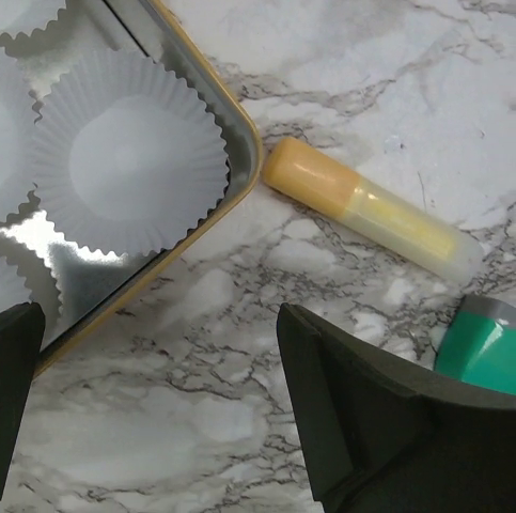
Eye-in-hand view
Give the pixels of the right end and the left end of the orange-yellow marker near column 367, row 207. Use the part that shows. column 478, row 269 and column 271, row 154
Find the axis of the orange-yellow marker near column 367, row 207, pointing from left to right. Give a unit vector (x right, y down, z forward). x=0.84, y=0.43, z=0.32
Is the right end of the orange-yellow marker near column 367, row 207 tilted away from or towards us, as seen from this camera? away from us
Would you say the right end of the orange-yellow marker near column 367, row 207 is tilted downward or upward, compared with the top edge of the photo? downward
